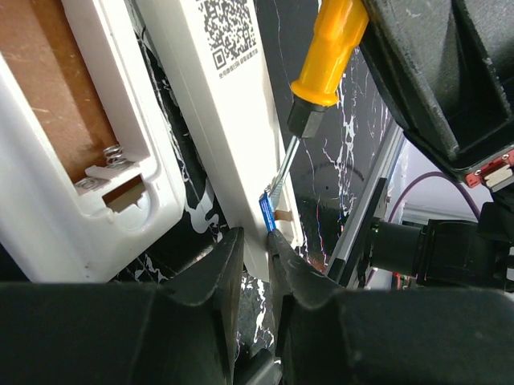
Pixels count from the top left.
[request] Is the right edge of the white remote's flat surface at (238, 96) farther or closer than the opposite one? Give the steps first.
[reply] Normal (right, down, forward): x=0.83, y=0.18, z=-0.53
Result: farther
